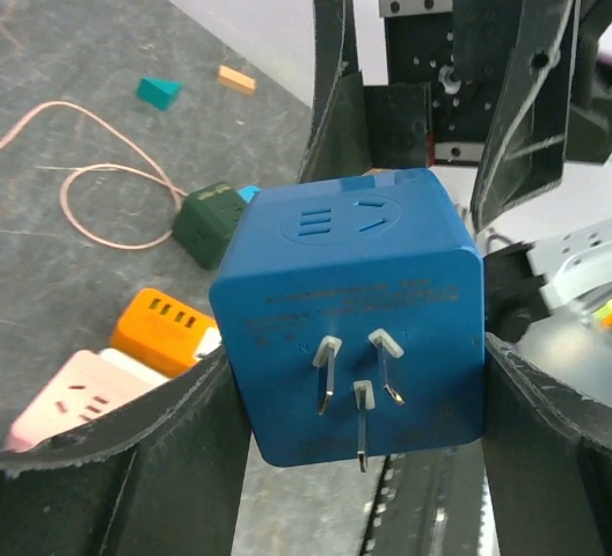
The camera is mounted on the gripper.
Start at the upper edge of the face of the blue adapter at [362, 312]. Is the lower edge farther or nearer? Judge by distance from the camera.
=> farther
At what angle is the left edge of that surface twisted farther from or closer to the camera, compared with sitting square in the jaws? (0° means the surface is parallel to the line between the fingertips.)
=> closer by 2°
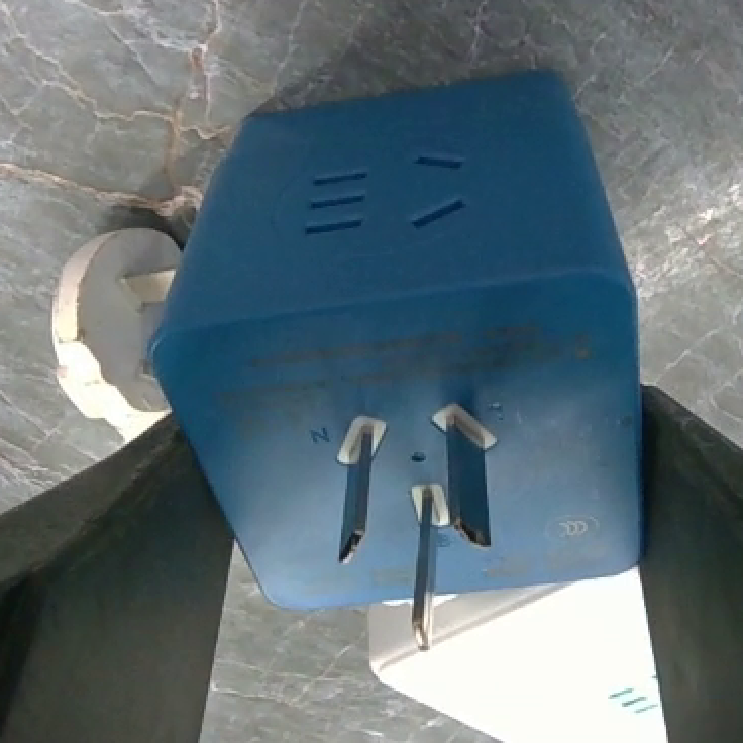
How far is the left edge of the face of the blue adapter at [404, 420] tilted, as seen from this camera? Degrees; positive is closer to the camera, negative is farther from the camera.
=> -3
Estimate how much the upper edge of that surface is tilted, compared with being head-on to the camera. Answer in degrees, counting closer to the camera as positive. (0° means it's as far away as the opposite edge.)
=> 44
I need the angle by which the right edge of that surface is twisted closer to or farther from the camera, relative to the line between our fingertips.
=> closer by 1°
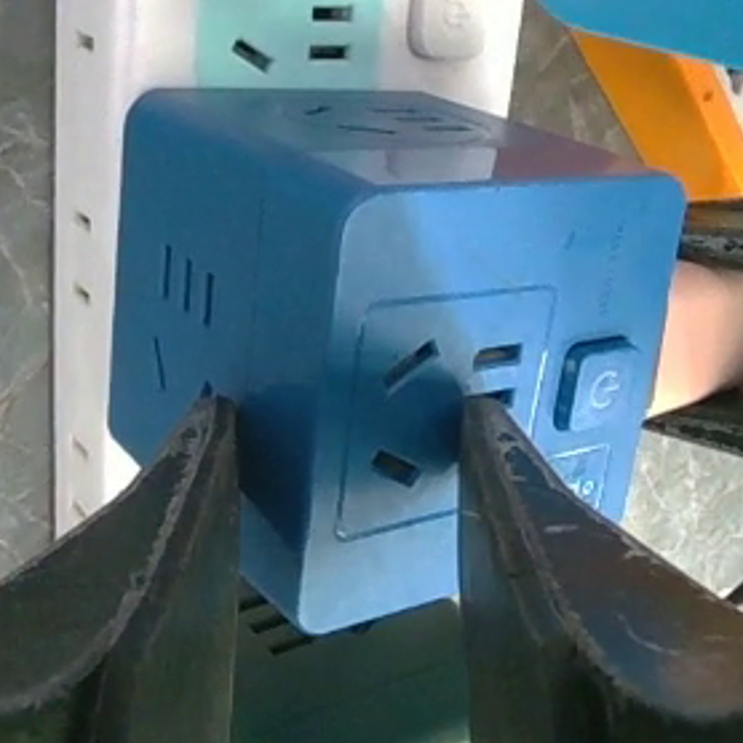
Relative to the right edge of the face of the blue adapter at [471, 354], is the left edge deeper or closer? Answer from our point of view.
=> closer
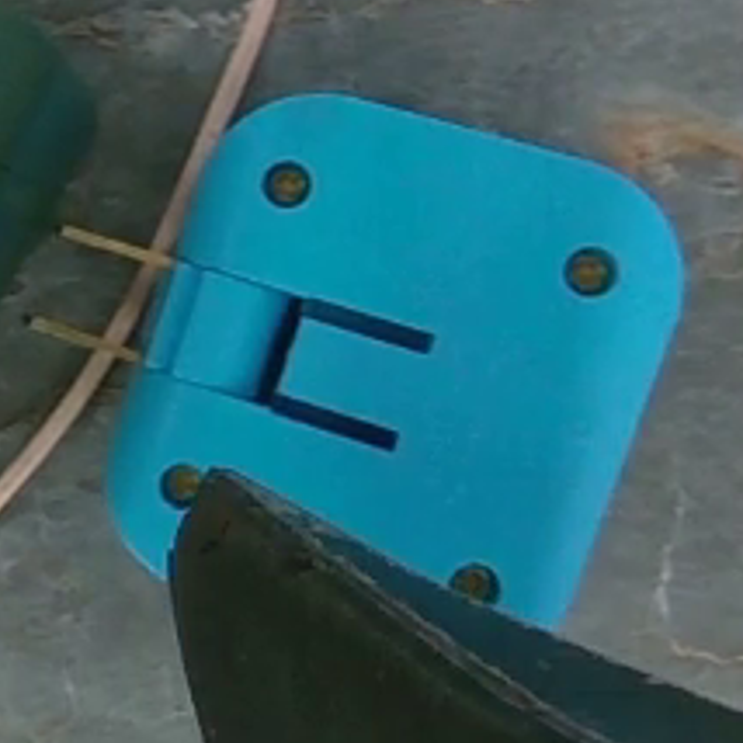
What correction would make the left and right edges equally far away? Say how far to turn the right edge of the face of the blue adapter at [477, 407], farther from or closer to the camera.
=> turn it closer to the camera by 7°
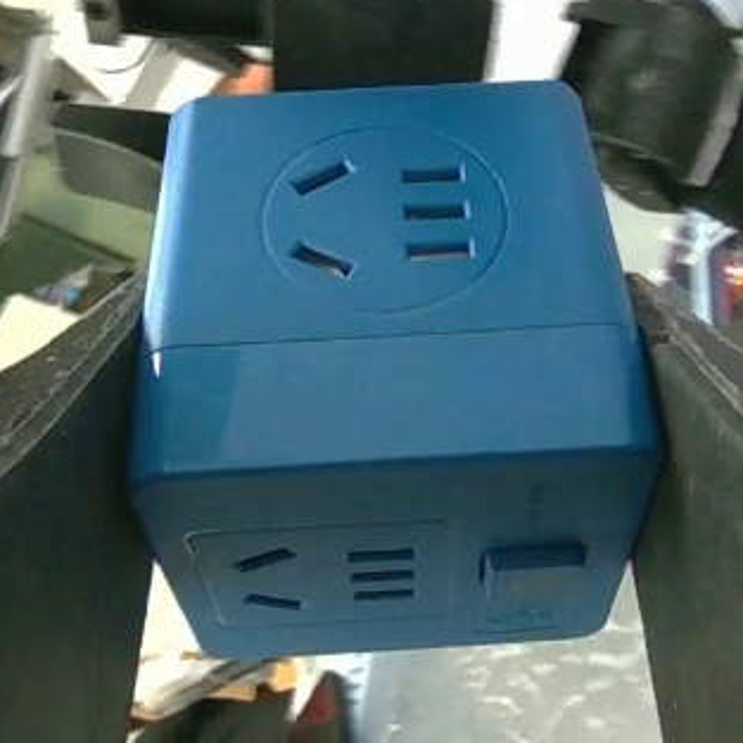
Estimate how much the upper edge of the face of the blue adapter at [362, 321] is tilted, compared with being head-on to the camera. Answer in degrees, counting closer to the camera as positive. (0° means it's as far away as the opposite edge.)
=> -38
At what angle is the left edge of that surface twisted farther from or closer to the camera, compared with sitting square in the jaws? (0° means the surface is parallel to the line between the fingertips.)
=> farther by 1°
